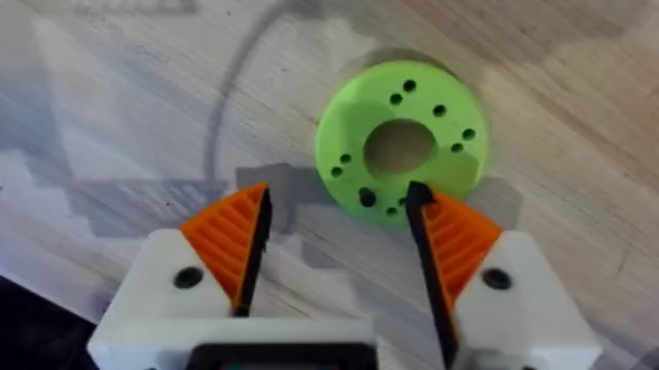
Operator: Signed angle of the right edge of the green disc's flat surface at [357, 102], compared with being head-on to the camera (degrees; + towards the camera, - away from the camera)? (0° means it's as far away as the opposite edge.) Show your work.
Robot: Normal (right, down, forward): [-0.11, 0.42, -0.90]
Result: 2
